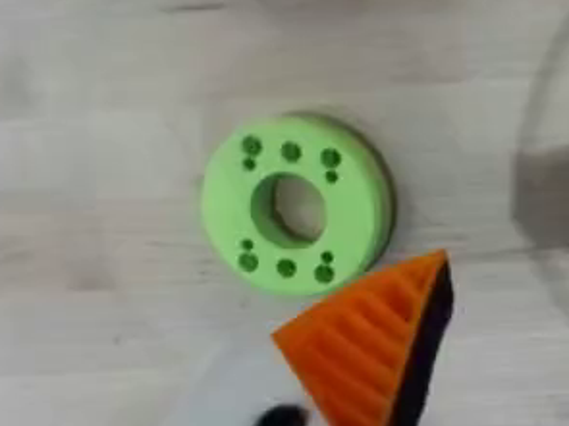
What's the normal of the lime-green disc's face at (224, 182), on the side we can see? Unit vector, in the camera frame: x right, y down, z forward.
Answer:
(-0.45, 0.20, -0.87)
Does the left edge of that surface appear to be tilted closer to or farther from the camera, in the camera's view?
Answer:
farther
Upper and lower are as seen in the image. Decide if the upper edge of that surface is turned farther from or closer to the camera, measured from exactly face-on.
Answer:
closer
